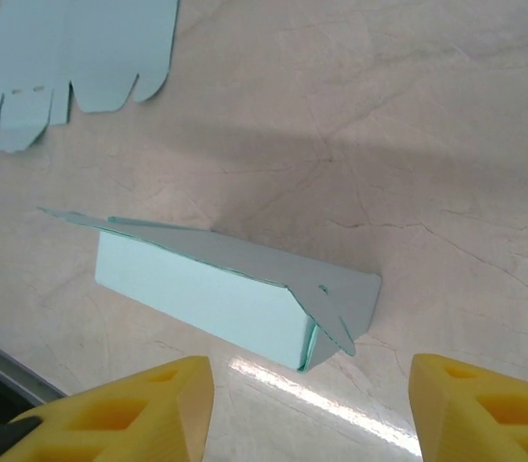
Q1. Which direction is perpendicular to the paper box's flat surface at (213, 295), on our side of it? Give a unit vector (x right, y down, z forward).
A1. [-0.53, 0.06, -0.85]

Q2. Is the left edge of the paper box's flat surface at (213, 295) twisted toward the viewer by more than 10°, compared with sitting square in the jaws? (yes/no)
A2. No.

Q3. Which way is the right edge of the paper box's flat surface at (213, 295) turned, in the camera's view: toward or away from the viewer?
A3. Toward.

